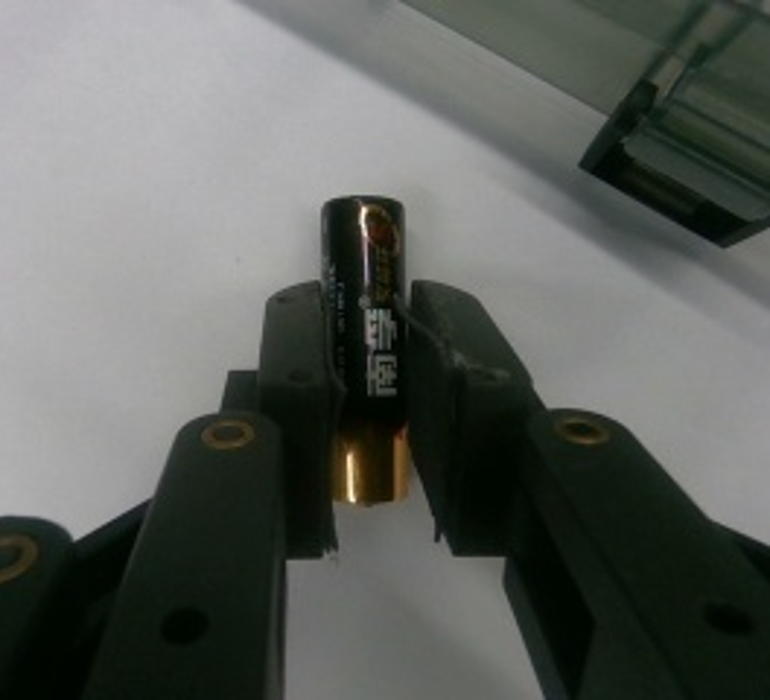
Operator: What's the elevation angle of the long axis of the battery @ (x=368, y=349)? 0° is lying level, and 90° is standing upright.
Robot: 3°
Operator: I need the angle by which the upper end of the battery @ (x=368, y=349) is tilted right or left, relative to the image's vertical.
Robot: 2° left
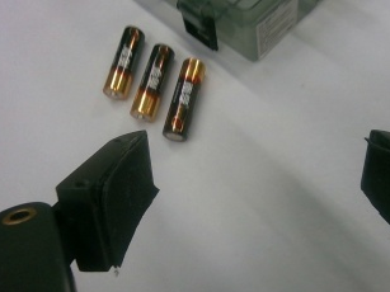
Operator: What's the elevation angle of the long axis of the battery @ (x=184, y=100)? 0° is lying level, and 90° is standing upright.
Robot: 3°
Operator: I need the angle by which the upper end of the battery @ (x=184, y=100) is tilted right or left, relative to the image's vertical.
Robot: 16° right
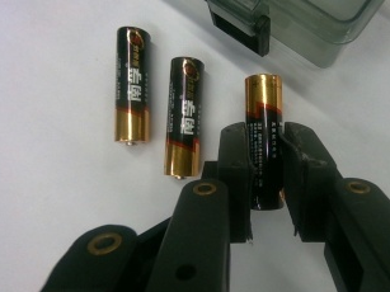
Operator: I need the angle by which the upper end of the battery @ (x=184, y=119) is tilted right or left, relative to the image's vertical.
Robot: 3° right
